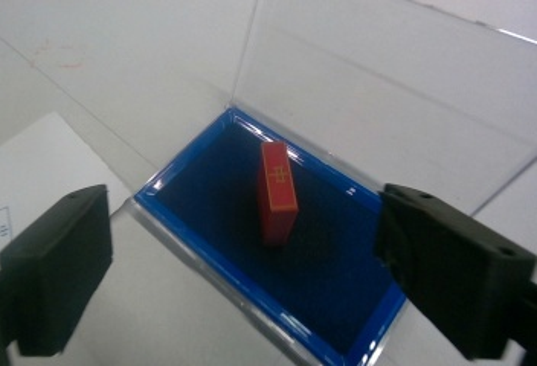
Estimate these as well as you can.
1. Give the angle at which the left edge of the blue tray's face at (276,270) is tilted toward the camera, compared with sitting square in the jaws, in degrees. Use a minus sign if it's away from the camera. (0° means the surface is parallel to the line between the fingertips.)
-5
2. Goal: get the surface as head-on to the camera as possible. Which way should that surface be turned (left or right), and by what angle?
Turn it left by 6 deg.
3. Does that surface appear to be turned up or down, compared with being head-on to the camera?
Up.
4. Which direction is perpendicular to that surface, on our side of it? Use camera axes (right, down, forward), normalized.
(0.07, -0.49, -0.87)
